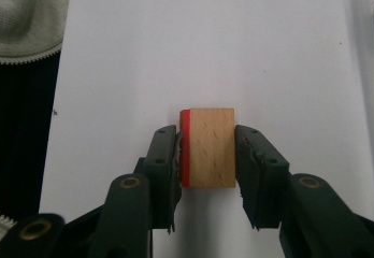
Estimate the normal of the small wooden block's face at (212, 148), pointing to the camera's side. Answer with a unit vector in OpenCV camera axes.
(0.03, -0.15, -0.99)

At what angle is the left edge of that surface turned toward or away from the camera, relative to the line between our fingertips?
Toward by 1°.

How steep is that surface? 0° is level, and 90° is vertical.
4°.

